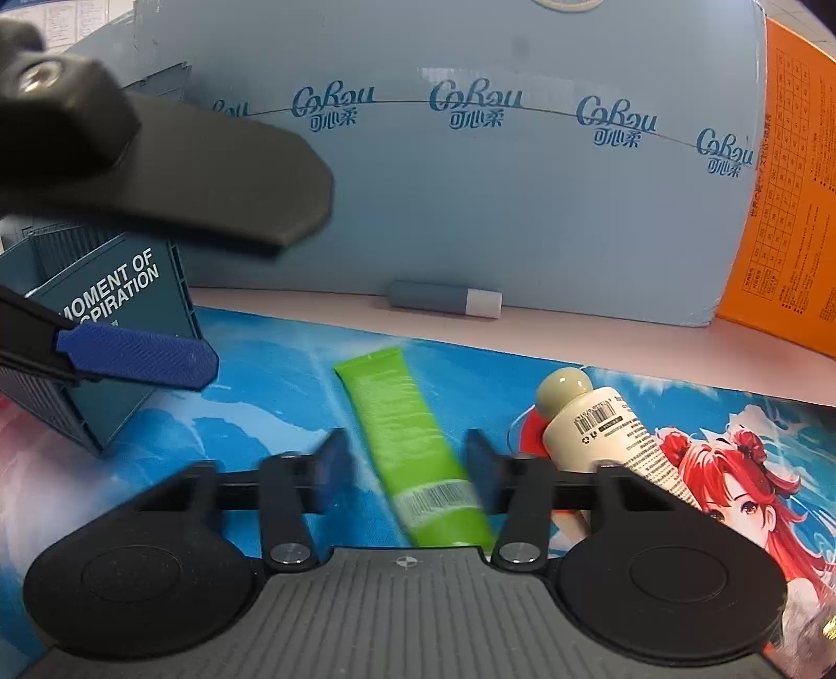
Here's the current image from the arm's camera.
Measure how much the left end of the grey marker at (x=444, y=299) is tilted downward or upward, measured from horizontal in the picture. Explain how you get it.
Ends: left (x=388, y=293); right (x=501, y=306)
Result: Upward by 7 degrees.
